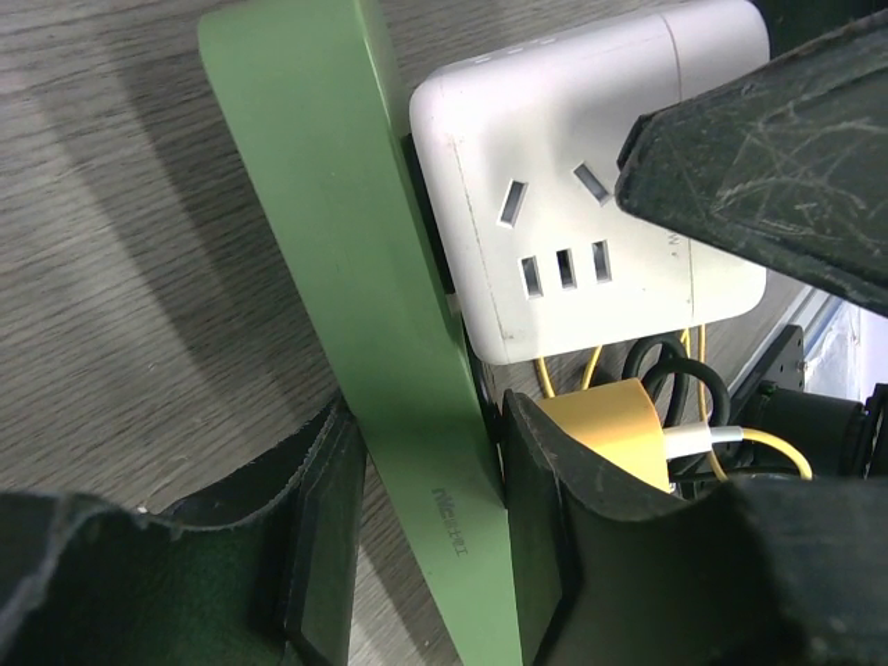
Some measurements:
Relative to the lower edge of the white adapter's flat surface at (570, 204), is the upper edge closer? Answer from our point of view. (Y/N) Y
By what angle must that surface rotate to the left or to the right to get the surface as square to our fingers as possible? Turn it 5° right
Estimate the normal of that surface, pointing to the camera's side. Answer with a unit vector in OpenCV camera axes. x=-0.07, y=0.45, z=-0.89
